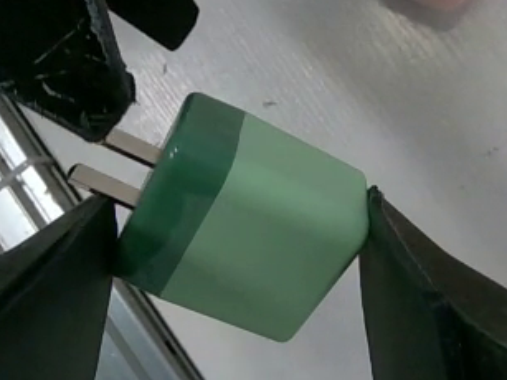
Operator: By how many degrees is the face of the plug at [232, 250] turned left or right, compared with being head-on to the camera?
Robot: left by 6°
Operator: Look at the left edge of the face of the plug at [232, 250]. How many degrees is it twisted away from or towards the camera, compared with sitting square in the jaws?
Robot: away by 2°
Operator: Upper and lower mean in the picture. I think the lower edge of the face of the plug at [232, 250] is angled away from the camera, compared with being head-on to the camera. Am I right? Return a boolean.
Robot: true
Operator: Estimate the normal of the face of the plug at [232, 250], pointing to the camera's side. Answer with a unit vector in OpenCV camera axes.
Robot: x=-0.06, y=0.51, z=-0.86
